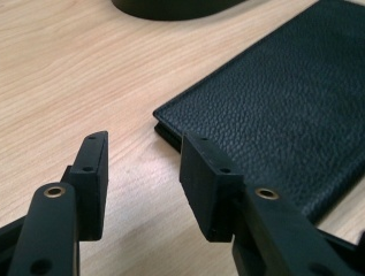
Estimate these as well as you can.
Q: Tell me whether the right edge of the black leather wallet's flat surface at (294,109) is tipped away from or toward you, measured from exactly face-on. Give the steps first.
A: Normal (right, down, forward): [0.07, -0.58, -0.81]
Result: Away.
